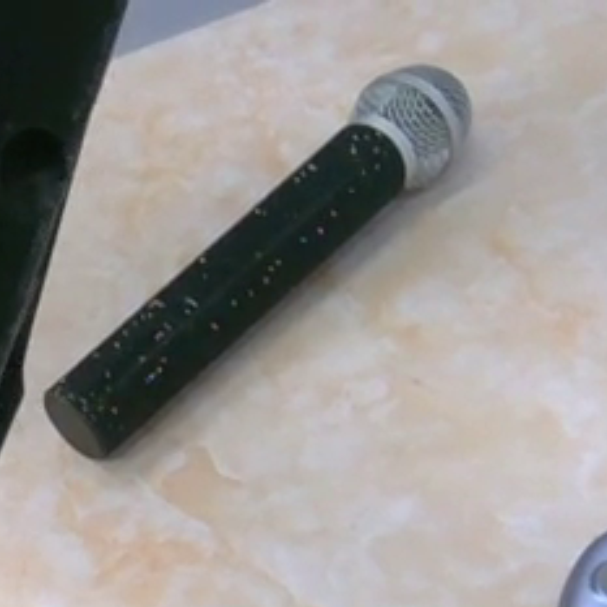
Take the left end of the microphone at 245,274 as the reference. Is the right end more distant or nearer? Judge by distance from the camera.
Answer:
More distant
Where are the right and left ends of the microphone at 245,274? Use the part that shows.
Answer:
461,83 and 63,436
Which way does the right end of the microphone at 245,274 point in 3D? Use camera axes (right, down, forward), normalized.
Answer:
(0.64, -0.58, 0.51)
